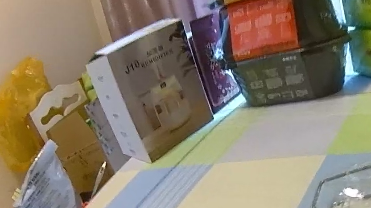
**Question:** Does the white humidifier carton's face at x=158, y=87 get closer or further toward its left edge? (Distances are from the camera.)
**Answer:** closer

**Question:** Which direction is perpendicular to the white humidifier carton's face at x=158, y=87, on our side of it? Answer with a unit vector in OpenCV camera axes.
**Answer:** (0.50, 0.03, -0.87)

